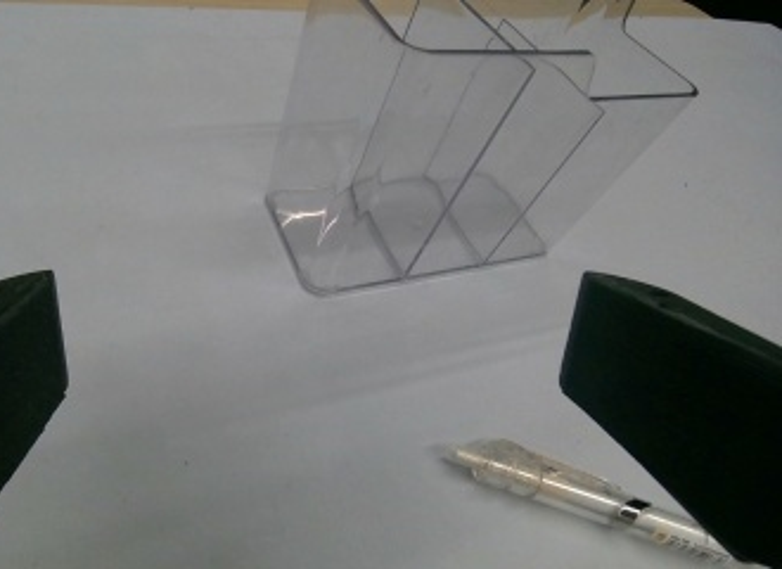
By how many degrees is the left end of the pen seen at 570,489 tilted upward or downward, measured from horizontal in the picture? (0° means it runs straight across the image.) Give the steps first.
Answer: Ends: left 444,441; right 739,555
Result: 21 degrees up
